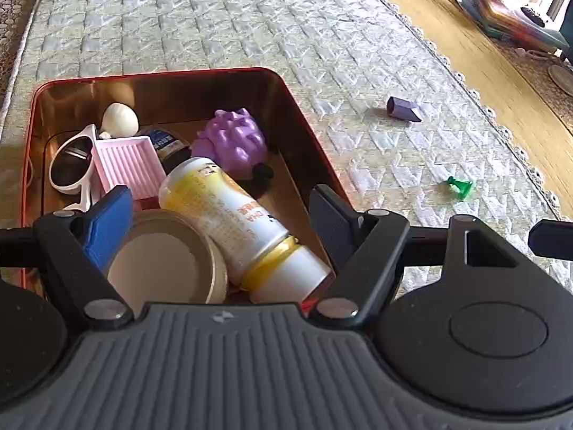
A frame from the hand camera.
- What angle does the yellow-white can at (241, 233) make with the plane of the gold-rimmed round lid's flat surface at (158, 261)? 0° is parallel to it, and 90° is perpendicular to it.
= 11 deg
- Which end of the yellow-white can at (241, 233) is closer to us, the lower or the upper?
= Lower
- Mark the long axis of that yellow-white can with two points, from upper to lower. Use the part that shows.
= (179, 163) and (305, 299)
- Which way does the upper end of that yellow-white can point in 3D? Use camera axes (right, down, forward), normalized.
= x=-0.69, y=-0.69, z=0.21
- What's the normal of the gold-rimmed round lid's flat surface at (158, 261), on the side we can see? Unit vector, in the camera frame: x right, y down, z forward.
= x=-0.18, y=-0.37, z=-0.91
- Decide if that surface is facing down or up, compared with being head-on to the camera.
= Up
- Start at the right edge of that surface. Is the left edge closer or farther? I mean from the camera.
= Farther
